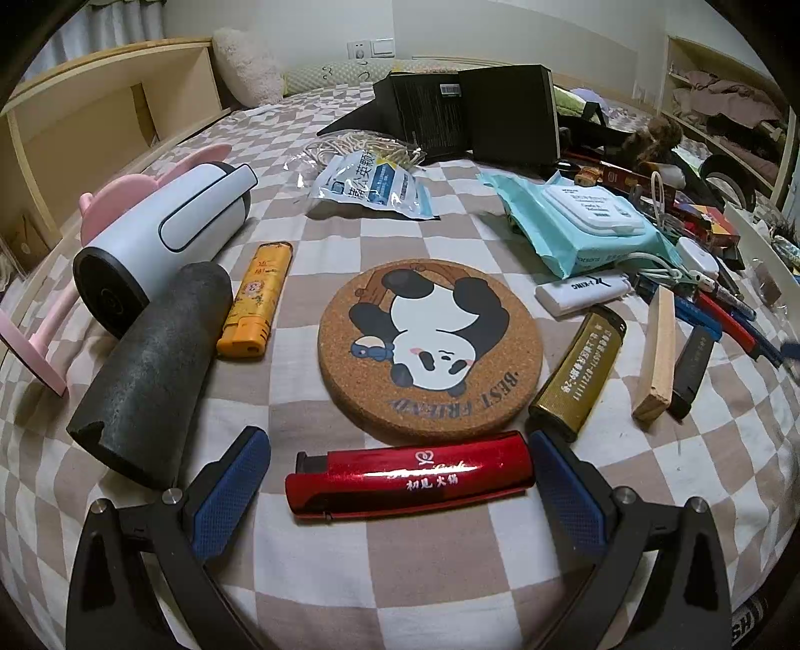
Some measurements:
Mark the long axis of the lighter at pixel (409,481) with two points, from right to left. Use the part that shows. (532,461) and (285,486)
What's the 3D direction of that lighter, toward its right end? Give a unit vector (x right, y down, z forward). (0.99, -0.05, 0.10)
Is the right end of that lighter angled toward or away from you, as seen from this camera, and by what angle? away from me by 6 deg
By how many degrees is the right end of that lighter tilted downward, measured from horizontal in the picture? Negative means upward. -6
